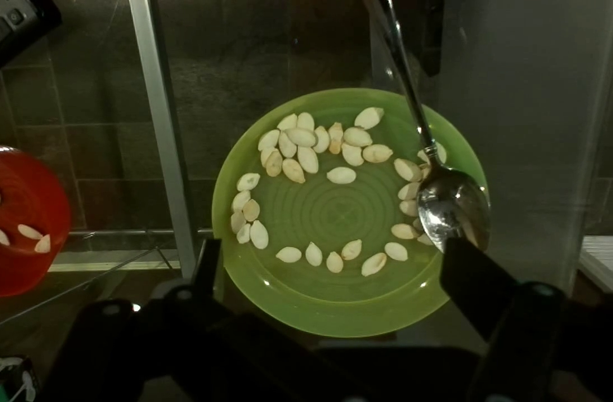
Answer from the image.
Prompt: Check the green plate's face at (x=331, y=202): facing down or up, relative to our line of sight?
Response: Down.

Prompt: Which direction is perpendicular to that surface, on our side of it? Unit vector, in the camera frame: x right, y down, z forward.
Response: [-0.05, 0.38, -0.92]

